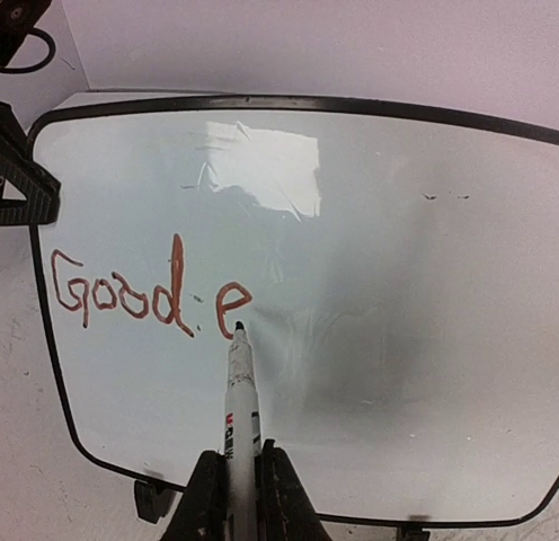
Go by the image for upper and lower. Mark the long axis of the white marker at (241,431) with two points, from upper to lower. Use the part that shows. (240,322) and (242,540)
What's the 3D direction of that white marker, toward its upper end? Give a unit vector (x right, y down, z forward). (-0.10, -0.39, 0.91)
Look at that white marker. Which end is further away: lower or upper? upper
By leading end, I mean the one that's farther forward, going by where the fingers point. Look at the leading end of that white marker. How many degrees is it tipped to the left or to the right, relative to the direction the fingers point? 0 degrees
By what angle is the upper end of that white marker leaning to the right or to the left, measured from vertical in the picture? 0 degrees
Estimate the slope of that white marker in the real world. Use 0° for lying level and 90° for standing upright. 26 degrees
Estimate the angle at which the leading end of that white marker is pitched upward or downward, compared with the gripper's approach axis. 3 degrees down
